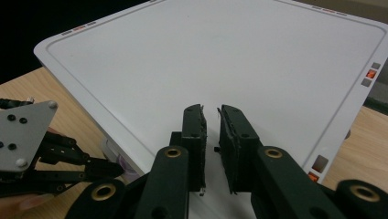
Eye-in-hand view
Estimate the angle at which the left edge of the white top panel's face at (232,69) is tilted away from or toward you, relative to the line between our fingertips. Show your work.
Normal (right, down, forward): (-0.03, -0.67, -0.74)
Line between the fingertips: (1.00, 0.01, 0.01)
Result: Away from me by 2 degrees
